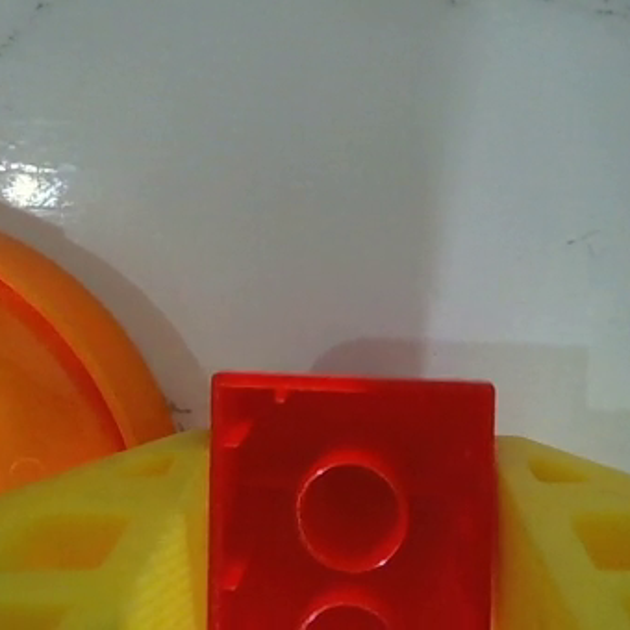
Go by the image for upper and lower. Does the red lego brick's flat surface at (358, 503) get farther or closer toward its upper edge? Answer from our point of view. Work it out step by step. Normal (right, down, forward): [-0.08, 0.15, -0.99]
Result: closer
